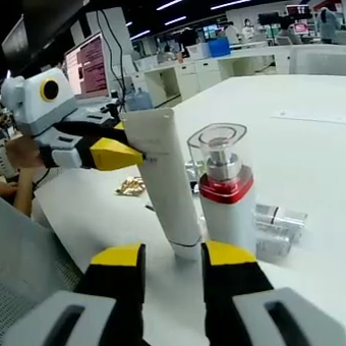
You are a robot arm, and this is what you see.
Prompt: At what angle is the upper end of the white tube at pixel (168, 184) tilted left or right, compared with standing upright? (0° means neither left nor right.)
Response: 2 deg right

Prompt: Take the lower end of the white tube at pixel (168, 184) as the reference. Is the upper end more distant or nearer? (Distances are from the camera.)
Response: nearer

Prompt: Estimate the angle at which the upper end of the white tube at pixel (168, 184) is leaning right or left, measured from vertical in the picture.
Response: 18 deg left

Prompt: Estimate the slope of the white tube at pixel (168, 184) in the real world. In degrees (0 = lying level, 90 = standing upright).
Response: 85 deg

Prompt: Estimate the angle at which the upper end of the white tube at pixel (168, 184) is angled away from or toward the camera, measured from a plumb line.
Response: 5 deg away

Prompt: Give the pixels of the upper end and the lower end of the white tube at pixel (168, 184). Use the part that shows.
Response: (144, 107) and (193, 260)

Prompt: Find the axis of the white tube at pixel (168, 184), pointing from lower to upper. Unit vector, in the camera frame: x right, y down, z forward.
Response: [-0.25, -0.86, -0.45]

